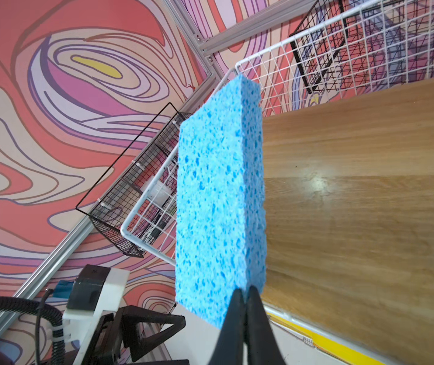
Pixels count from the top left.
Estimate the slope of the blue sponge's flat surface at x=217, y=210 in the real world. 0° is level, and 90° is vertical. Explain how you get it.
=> Normal (right, down, forward): [-0.80, -0.10, -0.60]
Up: [-0.57, -0.60, -0.55]
Result: 32°
